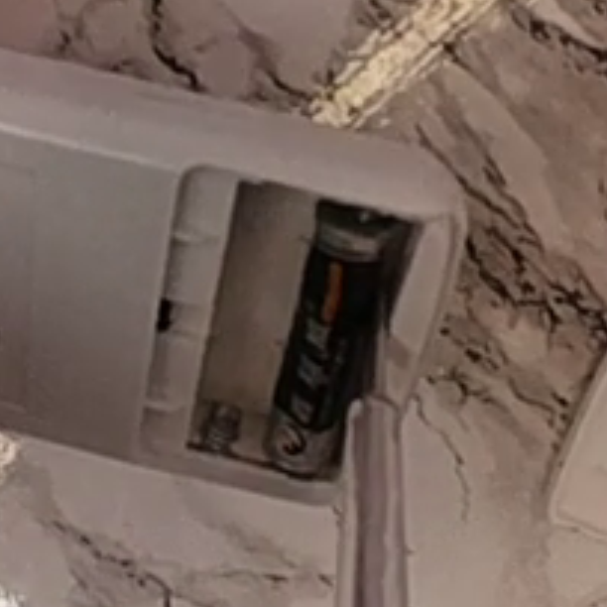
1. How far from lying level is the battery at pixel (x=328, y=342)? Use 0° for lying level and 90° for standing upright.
31 deg.
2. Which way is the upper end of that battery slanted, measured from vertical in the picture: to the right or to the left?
To the right.
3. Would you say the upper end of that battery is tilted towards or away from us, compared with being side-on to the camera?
Towards us.
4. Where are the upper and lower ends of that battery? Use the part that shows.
(x=365, y=210) and (x=290, y=473)
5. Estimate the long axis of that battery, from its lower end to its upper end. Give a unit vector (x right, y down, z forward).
x=0.21, y=-0.79, z=-0.58
